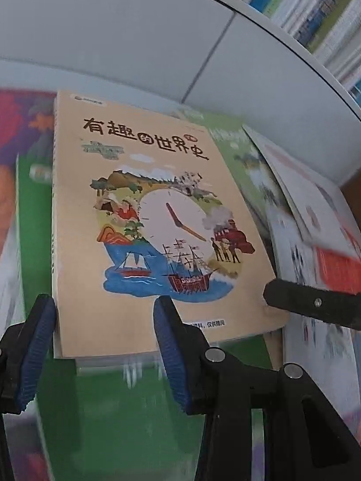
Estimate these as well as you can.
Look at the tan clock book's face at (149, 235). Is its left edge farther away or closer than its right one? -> closer
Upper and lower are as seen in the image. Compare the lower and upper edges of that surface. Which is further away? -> upper
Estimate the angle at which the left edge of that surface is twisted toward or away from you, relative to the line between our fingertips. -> 16 degrees toward
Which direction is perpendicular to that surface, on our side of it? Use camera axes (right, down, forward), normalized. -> (0.51, -0.51, -0.70)
